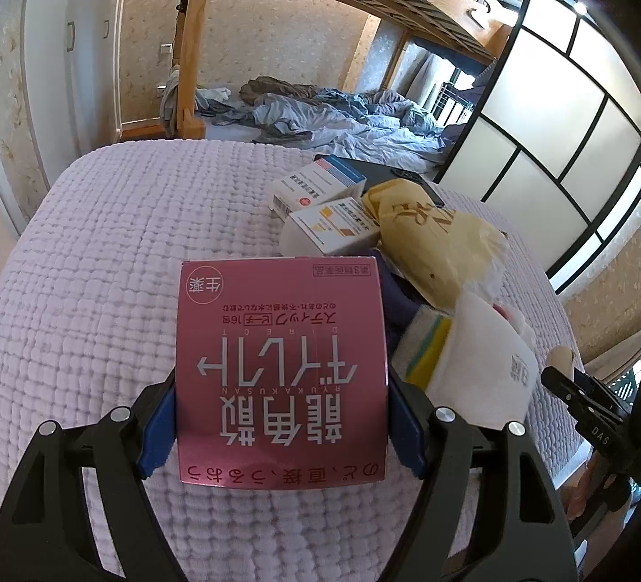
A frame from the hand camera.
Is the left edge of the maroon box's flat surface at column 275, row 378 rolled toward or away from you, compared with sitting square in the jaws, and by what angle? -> away from me by 1 degree
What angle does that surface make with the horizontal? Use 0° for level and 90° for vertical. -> 21 degrees
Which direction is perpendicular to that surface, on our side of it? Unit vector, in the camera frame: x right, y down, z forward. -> x=0.14, y=-0.28, z=-0.95
